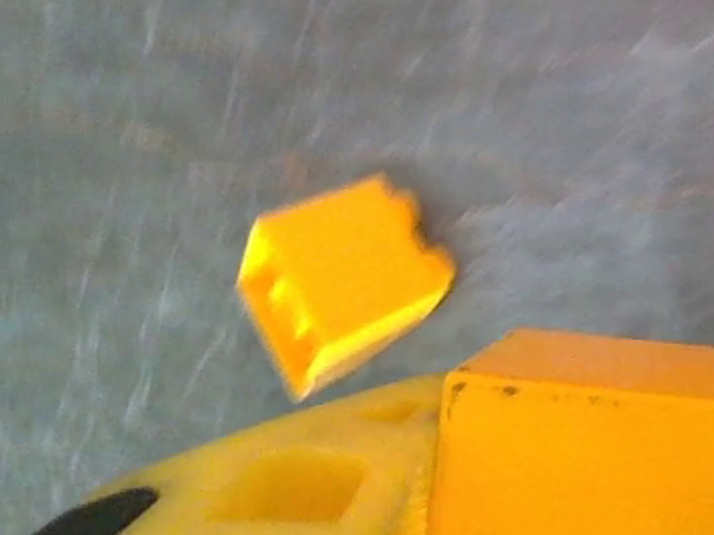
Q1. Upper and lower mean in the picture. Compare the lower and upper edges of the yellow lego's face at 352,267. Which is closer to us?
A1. lower

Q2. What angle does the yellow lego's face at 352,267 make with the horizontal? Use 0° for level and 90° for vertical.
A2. 44 degrees

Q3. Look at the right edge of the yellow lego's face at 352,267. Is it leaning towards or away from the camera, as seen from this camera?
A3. away

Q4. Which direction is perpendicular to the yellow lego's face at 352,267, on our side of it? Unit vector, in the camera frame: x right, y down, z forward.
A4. (0.20, -0.44, -0.88)

